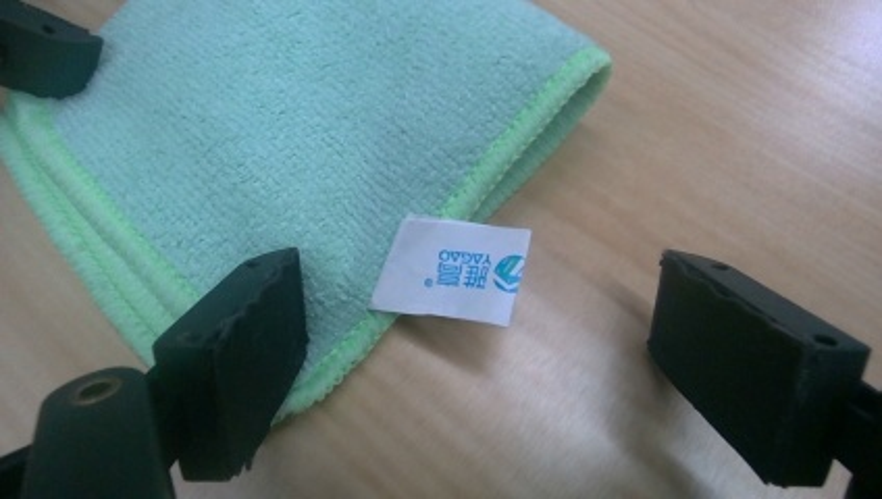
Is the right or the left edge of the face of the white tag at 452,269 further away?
Left.

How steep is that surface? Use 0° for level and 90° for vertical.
19°.

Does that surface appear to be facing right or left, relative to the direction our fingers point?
Left.

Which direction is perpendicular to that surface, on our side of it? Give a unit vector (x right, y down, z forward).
[-0.19, -0.17, -0.97]

